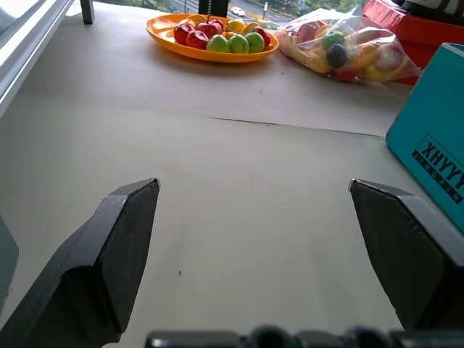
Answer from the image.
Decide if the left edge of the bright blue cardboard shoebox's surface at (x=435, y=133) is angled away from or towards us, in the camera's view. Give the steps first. Normal (right, down, forward): x=-0.96, y=-0.02, z=-0.27
Result: Away
